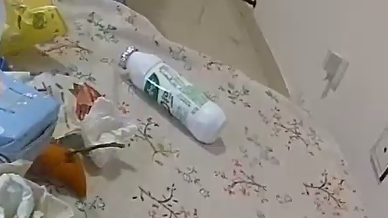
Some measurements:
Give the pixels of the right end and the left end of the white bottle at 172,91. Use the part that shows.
220,134 and 123,52
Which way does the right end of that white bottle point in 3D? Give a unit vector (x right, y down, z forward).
x=0.76, y=0.61, z=-0.23
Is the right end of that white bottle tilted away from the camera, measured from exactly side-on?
no
